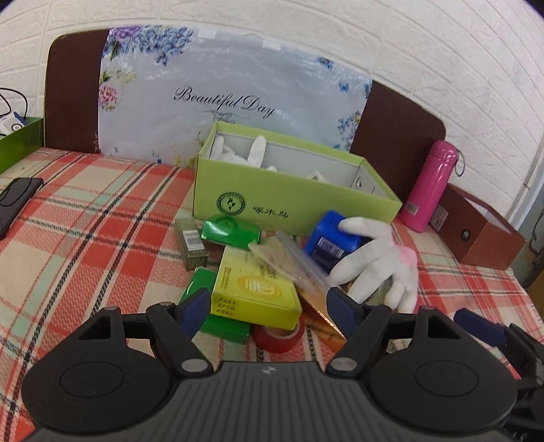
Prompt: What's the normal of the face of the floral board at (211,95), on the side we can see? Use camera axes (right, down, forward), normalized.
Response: (0.06, 0.56, -0.82)

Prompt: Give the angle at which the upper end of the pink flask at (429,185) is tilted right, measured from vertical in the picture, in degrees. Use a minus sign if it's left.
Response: 26

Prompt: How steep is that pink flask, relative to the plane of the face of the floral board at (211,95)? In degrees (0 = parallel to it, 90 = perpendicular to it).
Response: 8 degrees.

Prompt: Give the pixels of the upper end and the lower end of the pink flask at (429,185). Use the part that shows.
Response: (448,143) and (407,226)

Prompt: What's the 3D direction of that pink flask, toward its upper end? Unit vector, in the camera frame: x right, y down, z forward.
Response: (0.36, -0.85, -0.38)

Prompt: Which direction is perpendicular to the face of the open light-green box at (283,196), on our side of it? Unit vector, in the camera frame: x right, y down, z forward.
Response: (0.06, 0.62, -0.78)

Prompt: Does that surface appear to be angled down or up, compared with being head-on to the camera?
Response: Down.

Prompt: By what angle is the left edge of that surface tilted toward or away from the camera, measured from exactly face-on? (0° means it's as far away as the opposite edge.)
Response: 6 degrees toward.

